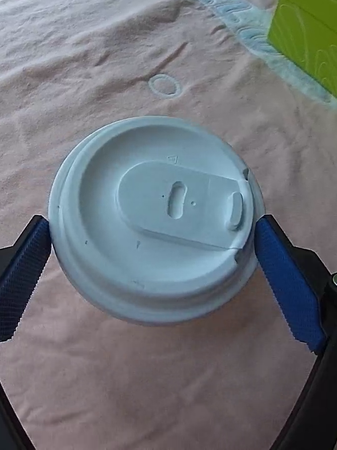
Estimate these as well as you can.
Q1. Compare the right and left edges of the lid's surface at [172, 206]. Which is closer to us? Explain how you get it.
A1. Normal (right, down, forward): [0.15, -0.26, -0.95]
Result: the left edge

